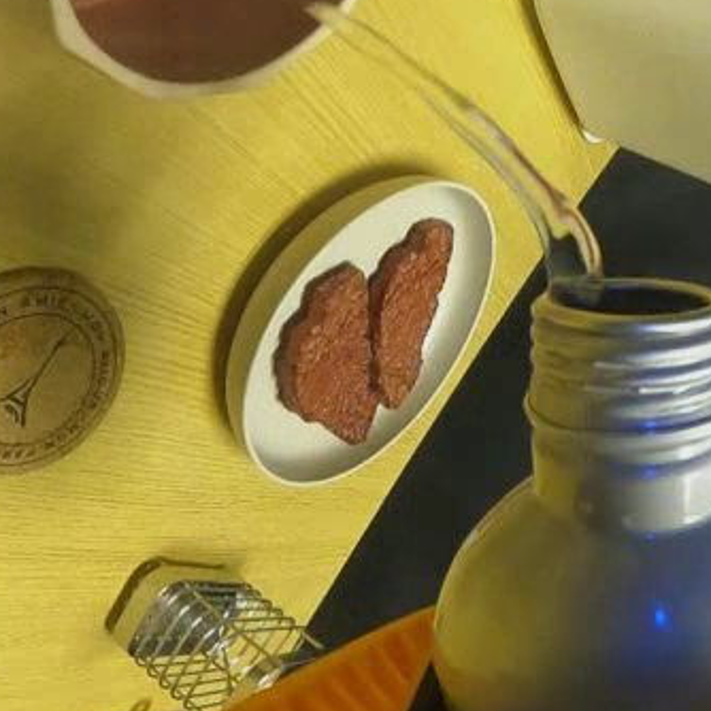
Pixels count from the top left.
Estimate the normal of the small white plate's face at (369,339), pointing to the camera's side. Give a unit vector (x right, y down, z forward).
[0.74, 0.42, -0.52]

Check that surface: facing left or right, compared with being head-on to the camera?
right

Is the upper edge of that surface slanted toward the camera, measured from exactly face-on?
yes

